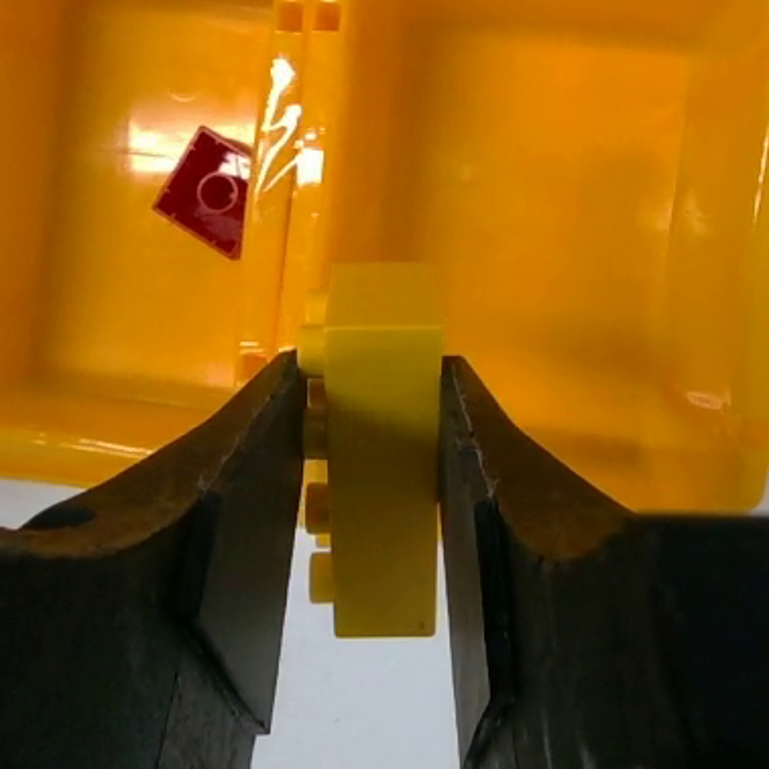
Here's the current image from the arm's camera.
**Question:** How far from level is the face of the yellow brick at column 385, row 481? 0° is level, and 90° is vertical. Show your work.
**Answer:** Normal (right, down, forward): (0.02, 0.45, -0.90)
Up: (-0.12, 0.18, -0.98)
Result: 18 deg

